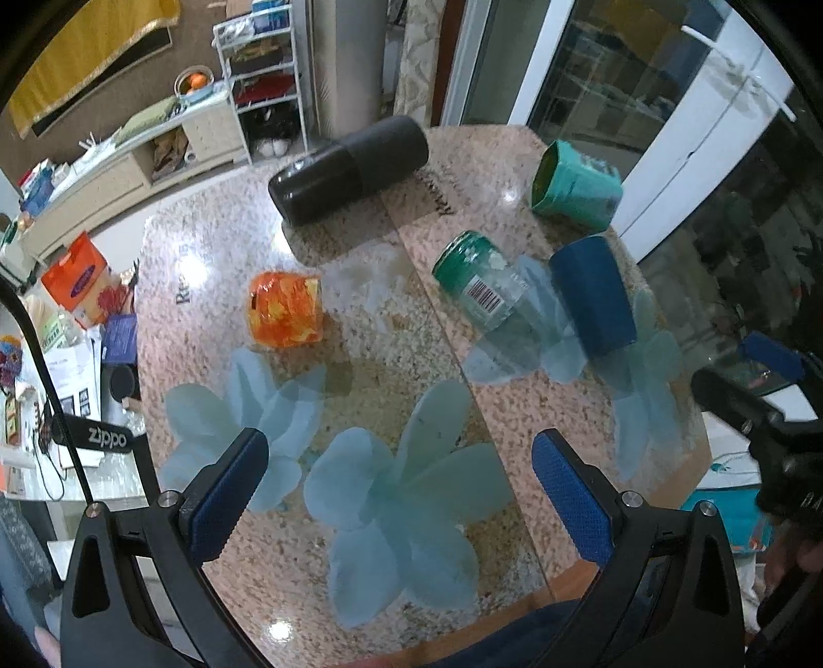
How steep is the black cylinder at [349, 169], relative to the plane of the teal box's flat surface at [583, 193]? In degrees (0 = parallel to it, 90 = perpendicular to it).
43°
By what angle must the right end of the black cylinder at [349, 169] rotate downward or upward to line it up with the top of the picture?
Turn it 27° down
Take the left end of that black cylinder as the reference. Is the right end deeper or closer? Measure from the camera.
Deeper
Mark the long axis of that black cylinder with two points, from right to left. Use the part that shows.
[424, 135] and [278, 210]
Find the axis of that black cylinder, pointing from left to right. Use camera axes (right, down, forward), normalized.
[0.79, -0.58, 0.20]
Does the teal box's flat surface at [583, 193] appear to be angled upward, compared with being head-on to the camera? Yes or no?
No
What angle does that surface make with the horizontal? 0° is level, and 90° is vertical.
64°
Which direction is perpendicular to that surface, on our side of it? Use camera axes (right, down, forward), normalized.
[-0.20, 0.64, -0.74]
